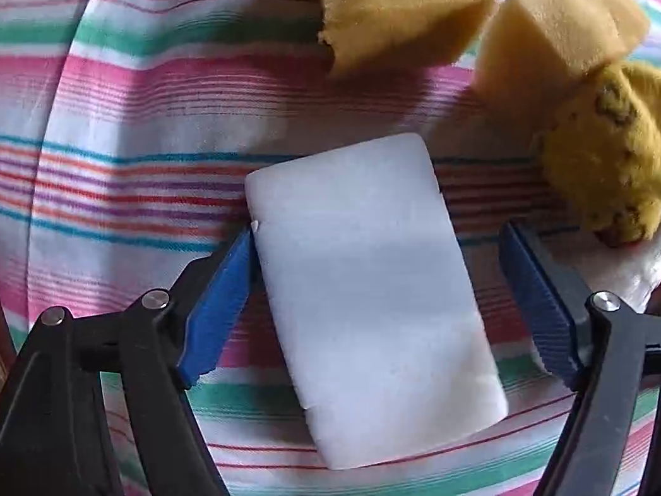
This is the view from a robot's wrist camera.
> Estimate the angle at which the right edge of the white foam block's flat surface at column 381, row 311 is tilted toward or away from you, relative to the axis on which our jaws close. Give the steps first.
Normal (right, down, forward): (-0.04, -0.13, -0.99)
Line between the fingertips: (0.99, 0.02, -0.11)
Result: 4° away.
